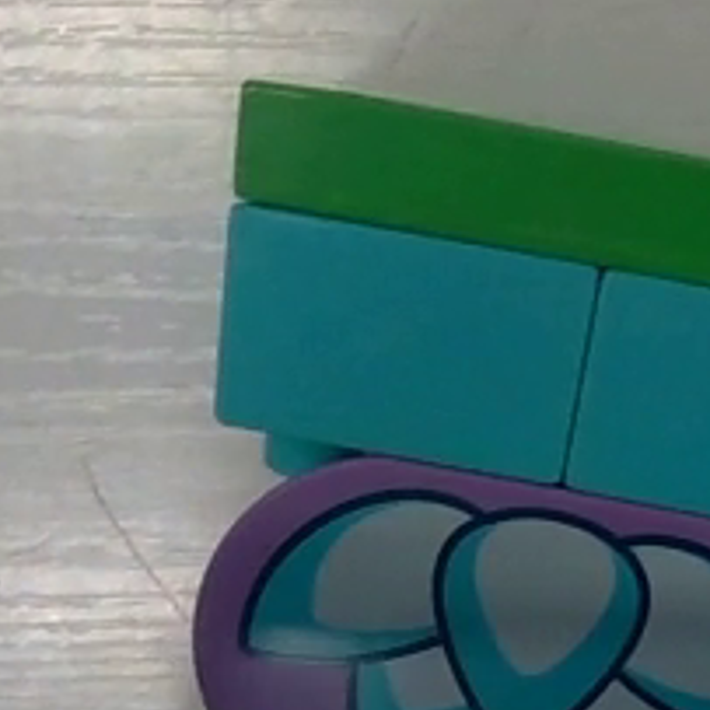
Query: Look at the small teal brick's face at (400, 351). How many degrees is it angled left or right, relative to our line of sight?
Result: 9 degrees left.
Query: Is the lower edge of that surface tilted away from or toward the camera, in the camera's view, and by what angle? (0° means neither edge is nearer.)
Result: 5 degrees away.
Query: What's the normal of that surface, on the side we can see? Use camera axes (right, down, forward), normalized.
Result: x=-0.19, y=0.10, z=-0.98
